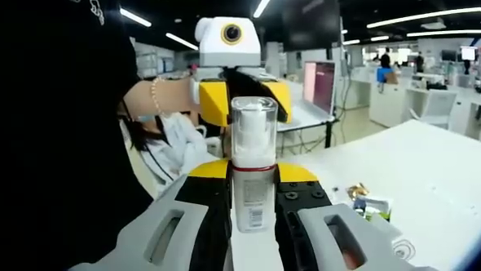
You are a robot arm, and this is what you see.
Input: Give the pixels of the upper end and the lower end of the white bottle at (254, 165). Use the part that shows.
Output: (256, 97) and (251, 232)
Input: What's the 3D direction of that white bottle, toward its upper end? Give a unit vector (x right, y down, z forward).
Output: x=0.01, y=-0.93, z=-0.35
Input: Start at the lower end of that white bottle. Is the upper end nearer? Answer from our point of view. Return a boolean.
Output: true
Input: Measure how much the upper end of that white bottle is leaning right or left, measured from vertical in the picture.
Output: right by 2°
